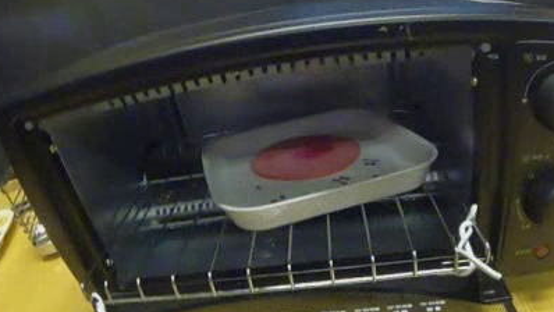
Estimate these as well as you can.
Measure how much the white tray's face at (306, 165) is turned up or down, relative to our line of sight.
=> 63 degrees up
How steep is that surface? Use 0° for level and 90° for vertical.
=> 1 degree
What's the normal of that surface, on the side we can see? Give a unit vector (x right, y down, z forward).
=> [-0.20, -0.89, -0.41]
